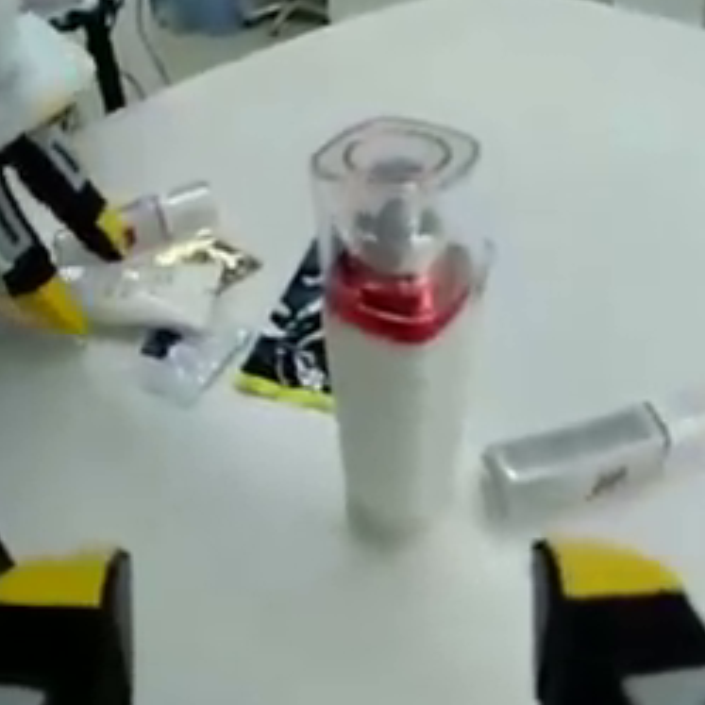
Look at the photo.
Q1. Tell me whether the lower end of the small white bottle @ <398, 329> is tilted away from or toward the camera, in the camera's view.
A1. away

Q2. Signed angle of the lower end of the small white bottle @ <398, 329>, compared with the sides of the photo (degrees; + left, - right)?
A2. -2

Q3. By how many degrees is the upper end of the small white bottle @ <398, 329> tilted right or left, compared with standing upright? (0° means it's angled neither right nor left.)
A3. 2° left

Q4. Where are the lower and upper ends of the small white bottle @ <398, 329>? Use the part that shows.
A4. <405, 539> and <386, 120>

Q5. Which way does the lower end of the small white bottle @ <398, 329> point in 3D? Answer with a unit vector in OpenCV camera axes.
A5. x=0.08, y=0.77, z=0.63

